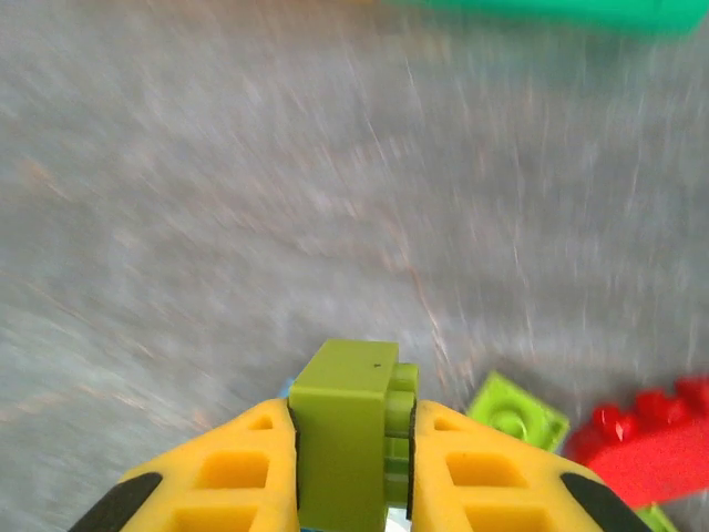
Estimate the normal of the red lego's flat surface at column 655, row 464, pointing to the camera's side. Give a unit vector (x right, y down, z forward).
(-0.26, -0.10, -0.96)
